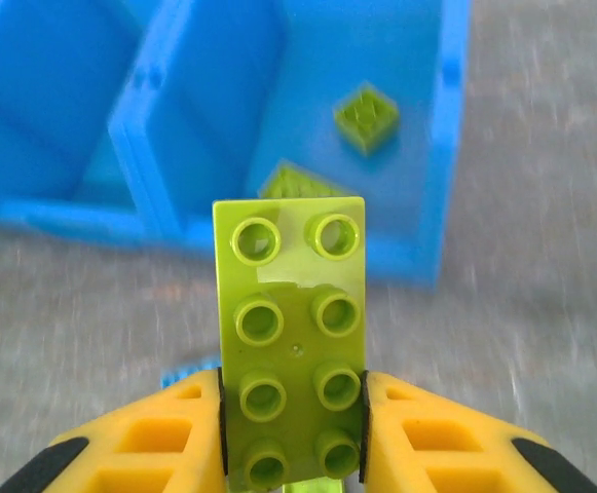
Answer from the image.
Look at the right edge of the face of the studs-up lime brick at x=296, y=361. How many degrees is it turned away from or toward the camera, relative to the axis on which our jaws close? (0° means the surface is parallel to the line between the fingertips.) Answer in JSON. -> {"direction": "away", "degrees": 9}
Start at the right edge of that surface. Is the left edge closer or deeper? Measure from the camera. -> Closer
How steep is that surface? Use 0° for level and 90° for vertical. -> 34 degrees
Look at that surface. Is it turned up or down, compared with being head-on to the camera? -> Down
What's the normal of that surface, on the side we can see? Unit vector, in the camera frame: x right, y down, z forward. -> [0.16, 0.08, -0.98]
